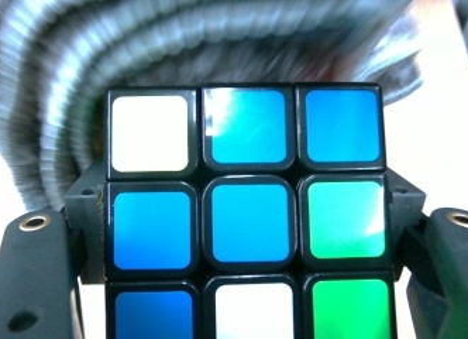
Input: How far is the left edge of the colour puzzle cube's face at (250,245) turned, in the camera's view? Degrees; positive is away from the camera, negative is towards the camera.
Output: -6
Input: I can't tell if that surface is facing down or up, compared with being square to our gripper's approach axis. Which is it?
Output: up
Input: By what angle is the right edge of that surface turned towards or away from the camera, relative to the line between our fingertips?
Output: towards the camera by 2°
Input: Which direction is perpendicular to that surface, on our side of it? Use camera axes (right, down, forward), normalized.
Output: (0.05, -0.03, -1.00)
